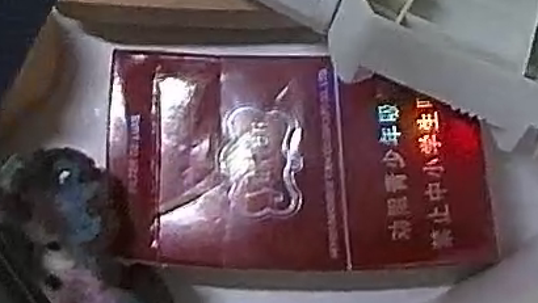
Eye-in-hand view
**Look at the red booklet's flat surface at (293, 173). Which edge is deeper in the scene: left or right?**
The left edge

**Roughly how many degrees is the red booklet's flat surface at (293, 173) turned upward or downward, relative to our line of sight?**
6 degrees upward

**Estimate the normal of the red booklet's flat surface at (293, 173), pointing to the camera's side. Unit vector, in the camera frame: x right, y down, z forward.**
[-0.16, -0.13, -0.98]

